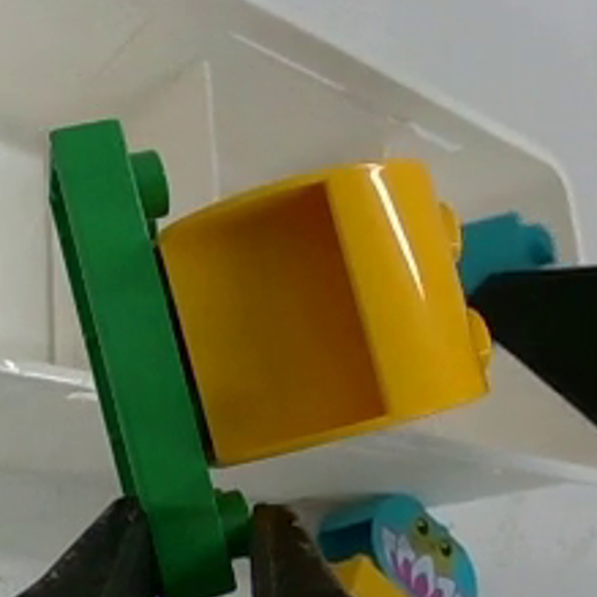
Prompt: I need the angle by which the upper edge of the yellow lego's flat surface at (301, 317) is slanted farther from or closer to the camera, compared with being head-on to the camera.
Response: 2 deg farther from the camera.

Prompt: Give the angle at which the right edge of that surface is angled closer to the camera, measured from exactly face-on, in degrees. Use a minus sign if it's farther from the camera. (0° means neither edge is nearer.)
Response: 10

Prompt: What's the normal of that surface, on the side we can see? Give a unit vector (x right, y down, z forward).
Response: (-0.18, -0.04, -0.98)

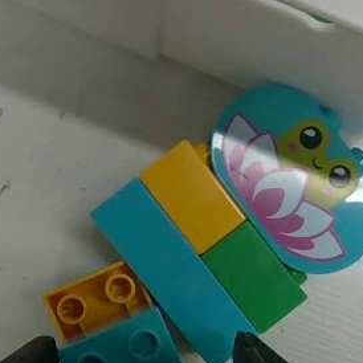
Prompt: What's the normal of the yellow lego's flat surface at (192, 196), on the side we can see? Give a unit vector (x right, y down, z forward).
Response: (0.08, -0.14, -0.99)

